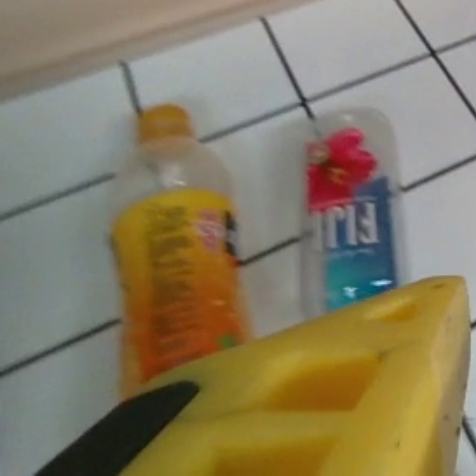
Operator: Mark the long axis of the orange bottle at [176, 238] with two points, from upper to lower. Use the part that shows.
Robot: [161, 104] and [191, 380]
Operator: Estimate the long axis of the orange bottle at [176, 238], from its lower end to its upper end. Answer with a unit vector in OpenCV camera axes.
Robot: x=-0.17, y=-0.80, z=0.58
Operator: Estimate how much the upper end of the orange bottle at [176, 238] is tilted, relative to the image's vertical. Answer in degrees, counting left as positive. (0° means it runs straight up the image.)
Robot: 6
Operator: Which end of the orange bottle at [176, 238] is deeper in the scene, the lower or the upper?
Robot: The upper end
